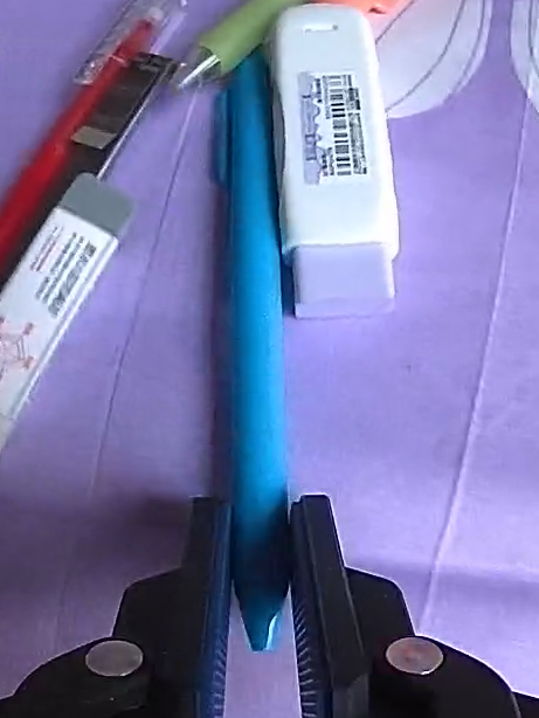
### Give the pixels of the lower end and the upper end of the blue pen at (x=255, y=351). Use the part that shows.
(x=263, y=650) and (x=247, y=52)

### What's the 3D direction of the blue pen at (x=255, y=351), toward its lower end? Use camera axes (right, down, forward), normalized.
[0.03, 0.92, -0.40]

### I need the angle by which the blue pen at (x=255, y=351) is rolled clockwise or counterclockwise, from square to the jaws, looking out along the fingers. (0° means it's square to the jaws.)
2 degrees counterclockwise

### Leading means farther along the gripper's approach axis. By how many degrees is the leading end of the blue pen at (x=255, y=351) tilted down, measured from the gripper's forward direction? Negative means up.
-50

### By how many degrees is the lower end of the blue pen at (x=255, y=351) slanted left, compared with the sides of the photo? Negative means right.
-2

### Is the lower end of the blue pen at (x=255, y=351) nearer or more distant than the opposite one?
Nearer

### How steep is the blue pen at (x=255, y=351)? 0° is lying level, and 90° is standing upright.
2 degrees

